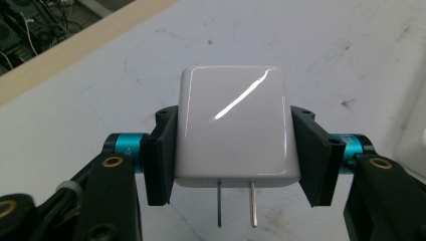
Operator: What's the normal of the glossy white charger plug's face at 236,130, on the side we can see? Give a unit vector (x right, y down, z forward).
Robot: [-0.02, -0.39, -0.92]
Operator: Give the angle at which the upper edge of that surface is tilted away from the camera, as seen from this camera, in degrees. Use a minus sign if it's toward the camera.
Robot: 20
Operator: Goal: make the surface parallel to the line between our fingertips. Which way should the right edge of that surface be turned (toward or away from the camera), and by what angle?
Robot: turn it away from the camera by 1 deg
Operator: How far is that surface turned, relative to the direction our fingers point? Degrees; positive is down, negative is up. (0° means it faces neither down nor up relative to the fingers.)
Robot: -40
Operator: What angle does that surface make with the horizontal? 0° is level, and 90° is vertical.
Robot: 7 deg
